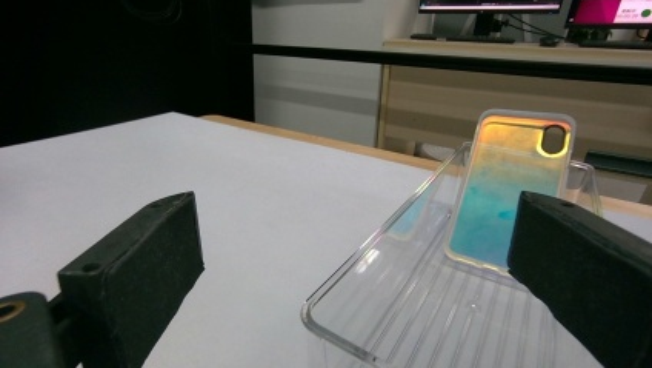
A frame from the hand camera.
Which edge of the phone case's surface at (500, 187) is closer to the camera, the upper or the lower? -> the lower edge
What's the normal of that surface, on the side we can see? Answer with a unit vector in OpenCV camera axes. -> x=-0.31, y=-0.42, z=-0.85
